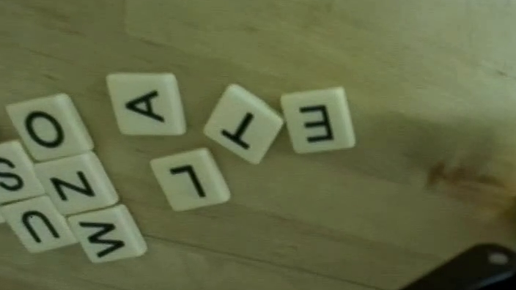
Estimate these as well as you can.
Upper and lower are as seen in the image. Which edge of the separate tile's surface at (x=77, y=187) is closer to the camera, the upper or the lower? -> upper
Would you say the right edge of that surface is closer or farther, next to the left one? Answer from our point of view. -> closer
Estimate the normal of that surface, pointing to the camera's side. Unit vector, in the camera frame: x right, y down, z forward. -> (-0.33, 0.36, -0.87)
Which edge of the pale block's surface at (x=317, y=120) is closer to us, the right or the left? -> right
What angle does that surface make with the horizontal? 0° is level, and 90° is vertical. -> 2 deg
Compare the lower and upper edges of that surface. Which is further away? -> lower
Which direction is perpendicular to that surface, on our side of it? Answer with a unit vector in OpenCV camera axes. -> (-0.32, 0.37, -0.87)
